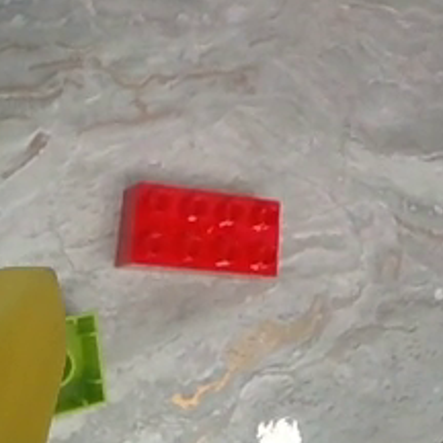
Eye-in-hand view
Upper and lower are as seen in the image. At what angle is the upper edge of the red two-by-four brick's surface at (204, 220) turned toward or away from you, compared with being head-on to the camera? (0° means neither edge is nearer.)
away from me by 5 degrees

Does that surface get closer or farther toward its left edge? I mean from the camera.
closer

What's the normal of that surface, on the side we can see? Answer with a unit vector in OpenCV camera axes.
(0.38, -0.09, -0.92)

